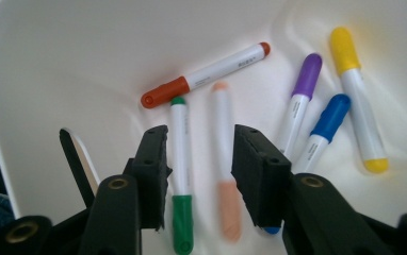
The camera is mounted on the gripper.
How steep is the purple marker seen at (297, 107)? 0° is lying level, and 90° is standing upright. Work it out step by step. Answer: Ends: lower (280, 156); upper (316, 53)
Axis, upper to lower (right, down, forward): [-0.37, 0.91, -0.17]
Up: [-0.02, -0.22, -0.97]
Result: 2°
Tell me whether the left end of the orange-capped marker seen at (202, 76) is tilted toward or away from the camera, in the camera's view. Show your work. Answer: Ends: left (142, 104); right (269, 46)
Axis, right to left (right, down, forward): [-0.90, 0.42, -0.14]
Result: Toward
